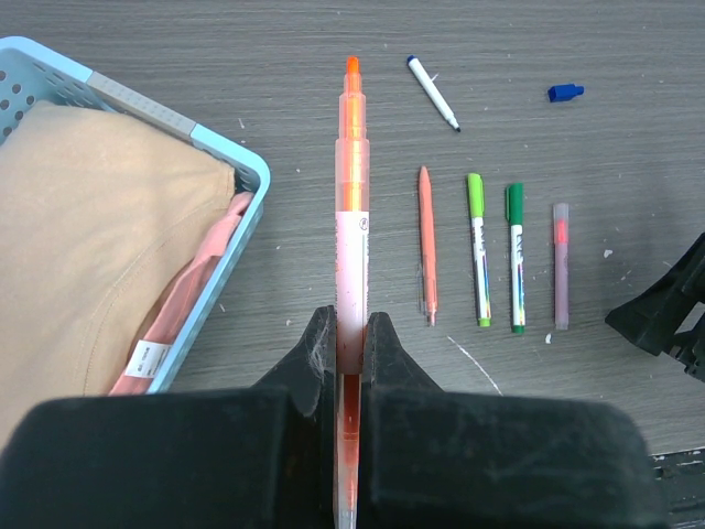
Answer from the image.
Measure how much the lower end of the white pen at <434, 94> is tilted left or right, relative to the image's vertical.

Right by 33°

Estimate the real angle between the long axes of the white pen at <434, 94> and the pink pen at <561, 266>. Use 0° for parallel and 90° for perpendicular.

38°

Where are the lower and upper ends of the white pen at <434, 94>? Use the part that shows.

<458, 131> and <409, 56>

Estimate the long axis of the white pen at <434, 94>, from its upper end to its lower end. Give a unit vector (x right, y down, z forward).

[0.54, 0.84, -0.03]

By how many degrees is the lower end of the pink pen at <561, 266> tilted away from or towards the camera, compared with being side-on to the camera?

Towards the camera by 11°

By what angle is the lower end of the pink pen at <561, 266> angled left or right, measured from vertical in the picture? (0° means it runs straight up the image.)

0°

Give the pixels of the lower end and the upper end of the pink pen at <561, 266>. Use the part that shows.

<561, 329> and <561, 203>

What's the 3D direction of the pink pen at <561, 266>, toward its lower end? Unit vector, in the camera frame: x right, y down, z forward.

[-0.08, 0.98, -0.17]

